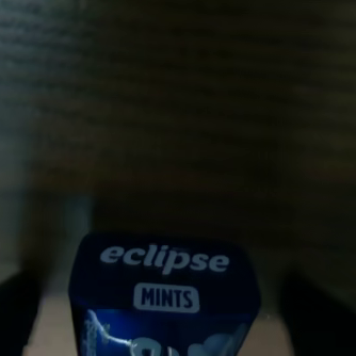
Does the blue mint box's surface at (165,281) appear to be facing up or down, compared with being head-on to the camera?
Up
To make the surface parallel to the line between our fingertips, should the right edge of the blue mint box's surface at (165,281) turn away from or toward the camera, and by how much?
Turn it toward the camera by 5 deg
